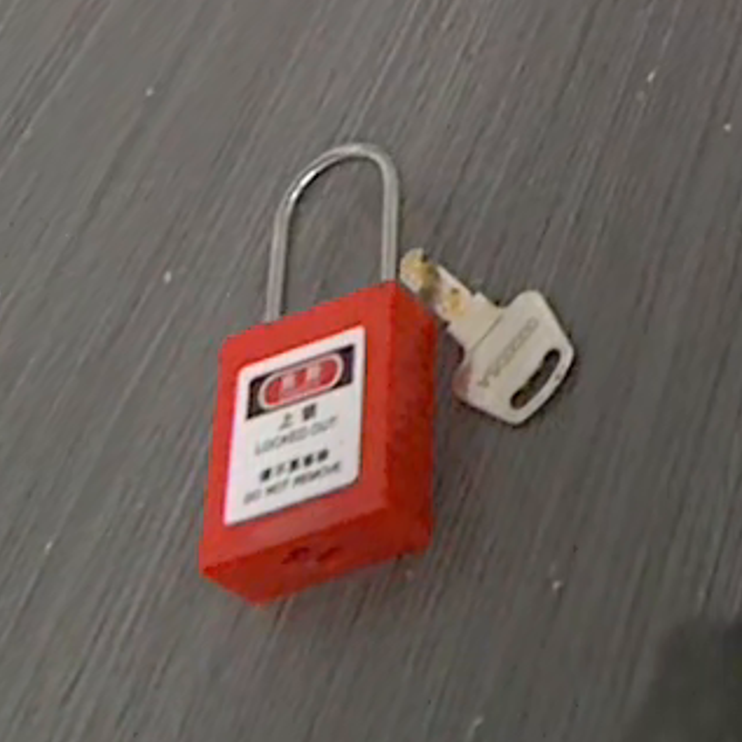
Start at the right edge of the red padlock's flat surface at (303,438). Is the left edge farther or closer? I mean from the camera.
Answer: farther
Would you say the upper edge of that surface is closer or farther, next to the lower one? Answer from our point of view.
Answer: farther
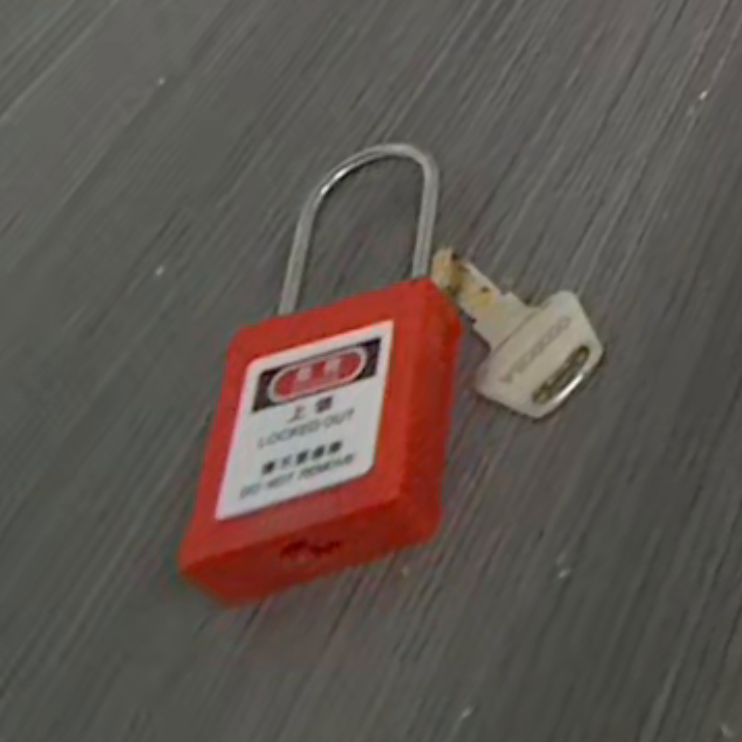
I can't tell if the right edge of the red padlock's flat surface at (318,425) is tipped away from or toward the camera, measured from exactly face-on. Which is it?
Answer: toward
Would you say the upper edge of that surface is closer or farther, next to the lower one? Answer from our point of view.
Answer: farther
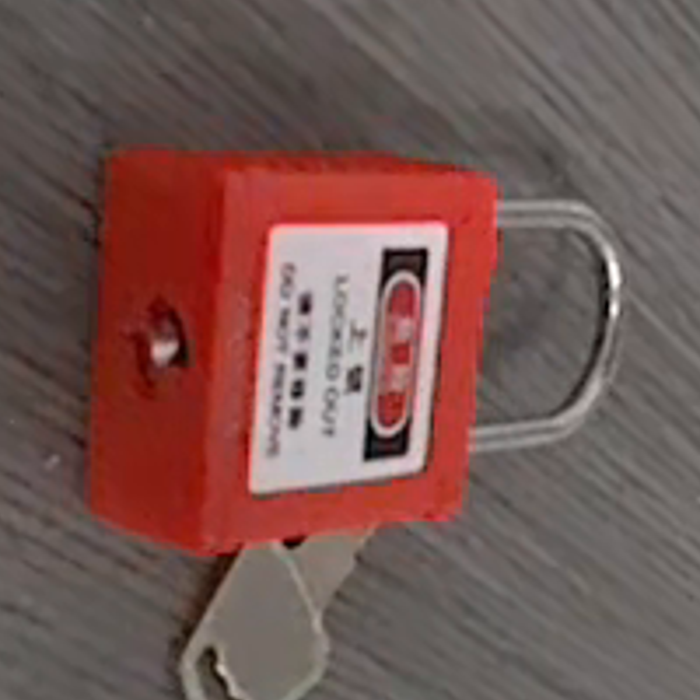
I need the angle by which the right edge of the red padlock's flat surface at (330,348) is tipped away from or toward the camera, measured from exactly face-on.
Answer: 48° away
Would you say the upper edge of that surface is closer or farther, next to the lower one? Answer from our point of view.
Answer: closer
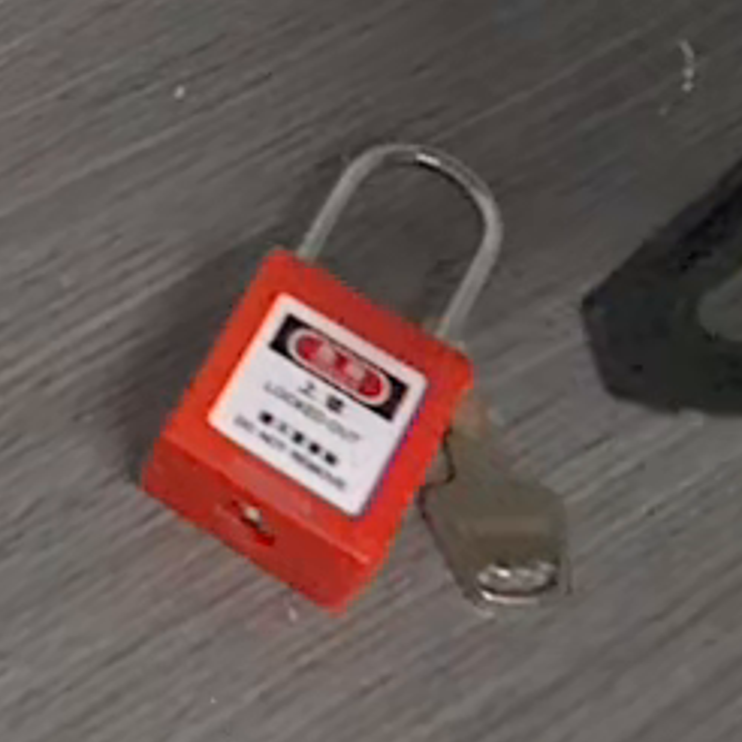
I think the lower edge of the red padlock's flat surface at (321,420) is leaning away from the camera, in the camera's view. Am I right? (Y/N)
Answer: N
